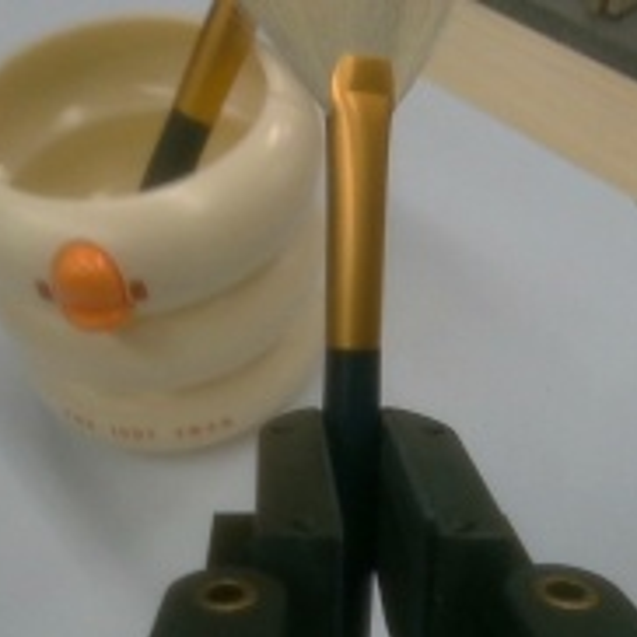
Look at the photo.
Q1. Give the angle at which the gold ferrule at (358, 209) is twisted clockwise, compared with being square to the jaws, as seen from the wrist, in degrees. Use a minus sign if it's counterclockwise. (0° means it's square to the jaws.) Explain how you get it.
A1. Ends: upper (360, 57); lower (355, 348)
Axis, lower to upper (right, down, forward): [0.01, -1.00, 0.00]
Fingers: [-0.05, -0.18, 0.98]
Result: 0

